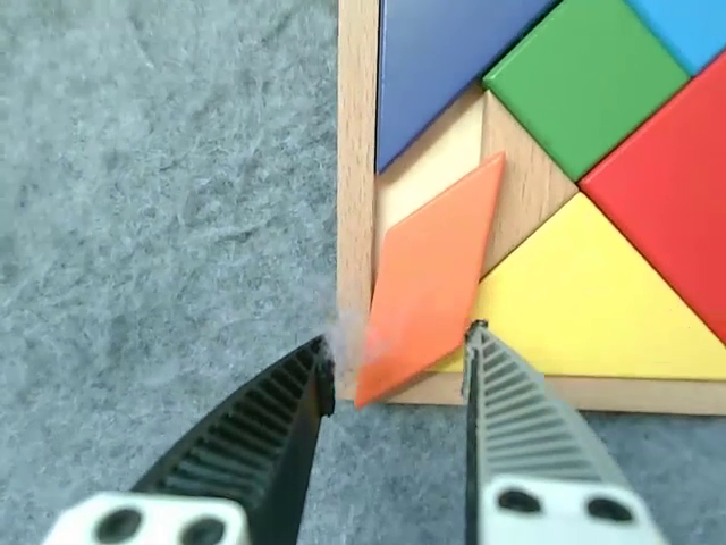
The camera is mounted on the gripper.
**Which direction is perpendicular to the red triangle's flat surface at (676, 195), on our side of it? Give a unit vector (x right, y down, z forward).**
x=-0.11, y=0.18, z=-0.98

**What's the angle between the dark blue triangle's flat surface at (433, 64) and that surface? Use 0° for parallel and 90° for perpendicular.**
3 degrees.

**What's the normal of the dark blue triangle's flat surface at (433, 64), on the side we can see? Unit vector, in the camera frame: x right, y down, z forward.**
x=-0.14, y=0.13, z=-0.98

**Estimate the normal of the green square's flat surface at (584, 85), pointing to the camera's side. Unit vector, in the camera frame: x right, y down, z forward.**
x=-0.11, y=0.16, z=-0.98

